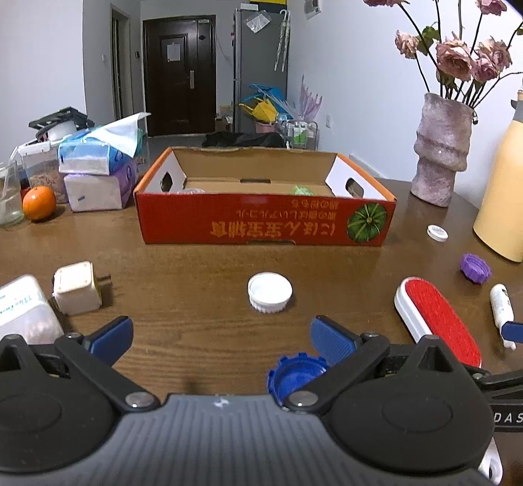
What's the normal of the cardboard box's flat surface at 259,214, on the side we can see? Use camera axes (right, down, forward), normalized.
x=0.10, y=0.59, z=-0.80

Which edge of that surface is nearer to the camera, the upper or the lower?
Upper.

